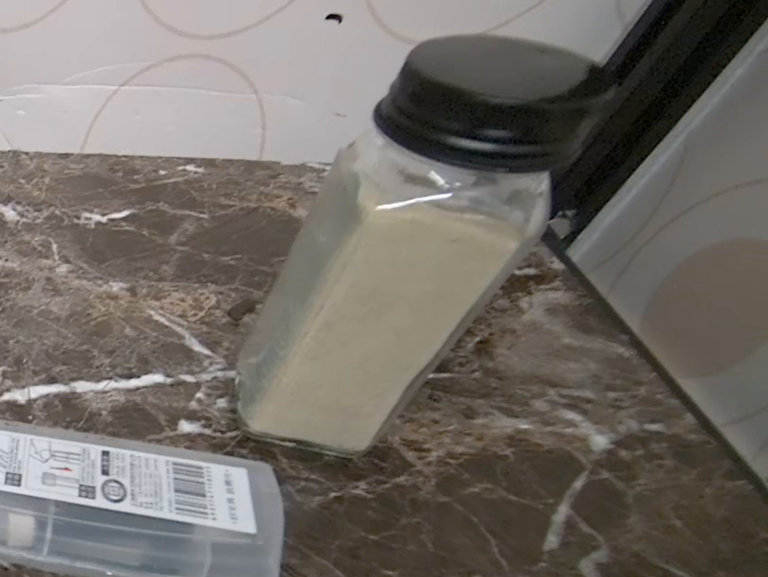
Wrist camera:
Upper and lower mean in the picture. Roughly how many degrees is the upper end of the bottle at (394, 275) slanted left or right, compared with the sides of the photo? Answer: 32 degrees right
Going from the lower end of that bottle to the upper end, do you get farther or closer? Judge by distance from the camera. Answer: closer
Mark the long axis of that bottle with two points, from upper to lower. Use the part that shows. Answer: (540, 42) and (285, 449)
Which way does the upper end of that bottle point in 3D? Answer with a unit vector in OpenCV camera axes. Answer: (0.39, -0.81, -0.44)
